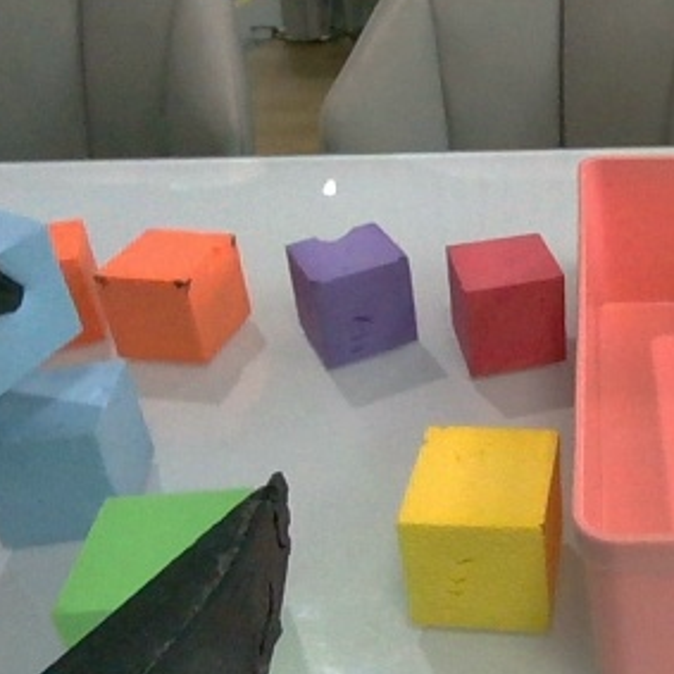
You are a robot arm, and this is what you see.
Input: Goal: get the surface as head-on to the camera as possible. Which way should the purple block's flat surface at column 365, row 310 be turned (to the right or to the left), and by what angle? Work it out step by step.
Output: Normal (right, down, forward): x=0.31, y=0.49, z=-0.82
Result: Turn it left by 22°
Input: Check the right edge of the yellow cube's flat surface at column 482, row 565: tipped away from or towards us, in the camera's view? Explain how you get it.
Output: Normal (right, down, forward): x=-0.30, y=0.55, z=-0.78
Result: Towards
